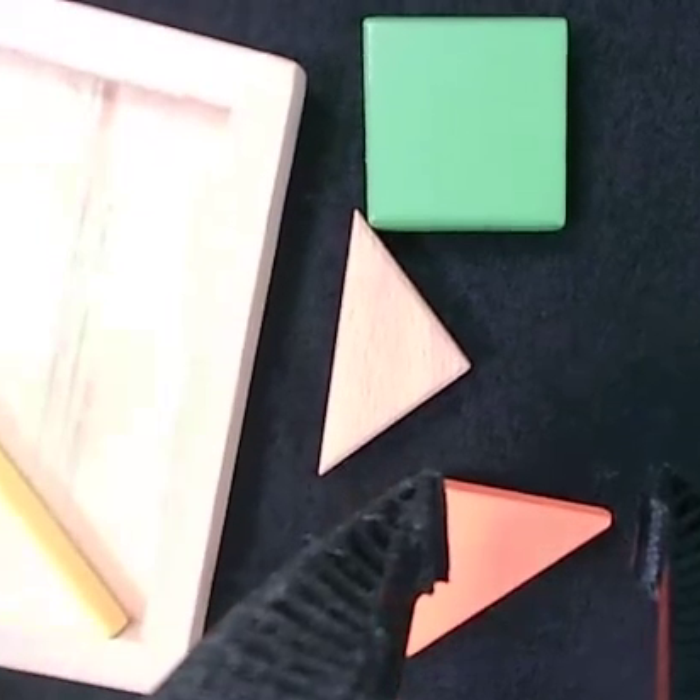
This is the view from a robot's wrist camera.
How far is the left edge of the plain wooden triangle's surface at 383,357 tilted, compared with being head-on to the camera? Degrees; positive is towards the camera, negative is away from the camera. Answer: -6
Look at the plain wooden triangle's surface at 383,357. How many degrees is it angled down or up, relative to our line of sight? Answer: 5 degrees down.
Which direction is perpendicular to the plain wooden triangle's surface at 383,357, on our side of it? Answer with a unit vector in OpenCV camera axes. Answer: [-0.14, 0.07, -0.99]
